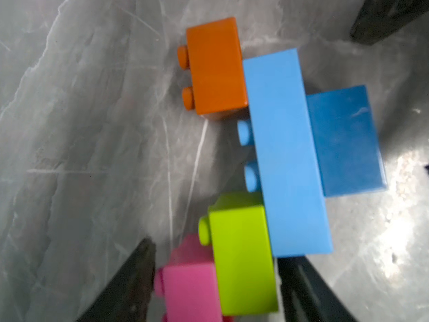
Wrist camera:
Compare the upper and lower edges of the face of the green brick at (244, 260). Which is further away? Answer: The lower edge.
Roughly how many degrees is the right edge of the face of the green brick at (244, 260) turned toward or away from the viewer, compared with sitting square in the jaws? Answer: Toward the viewer by 11°.
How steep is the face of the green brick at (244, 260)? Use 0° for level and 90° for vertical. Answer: 3°.
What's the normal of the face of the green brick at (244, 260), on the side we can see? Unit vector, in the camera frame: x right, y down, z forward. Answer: x=-0.22, y=0.12, z=-0.97
